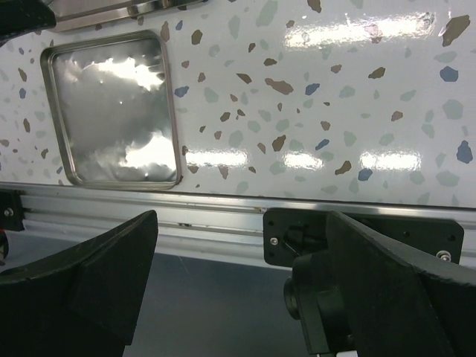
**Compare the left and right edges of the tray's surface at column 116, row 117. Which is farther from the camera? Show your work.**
Normal (right, down, forward): x=-0.32, y=0.25, z=-0.91
Result: the left edge

